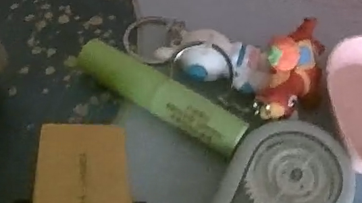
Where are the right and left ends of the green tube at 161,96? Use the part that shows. 240,143 and 82,49
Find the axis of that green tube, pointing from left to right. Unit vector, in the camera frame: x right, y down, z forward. (0.82, 0.49, -0.31)
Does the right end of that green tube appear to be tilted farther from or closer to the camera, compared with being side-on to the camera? Closer to the camera.
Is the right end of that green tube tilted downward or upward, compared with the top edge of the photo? Downward.
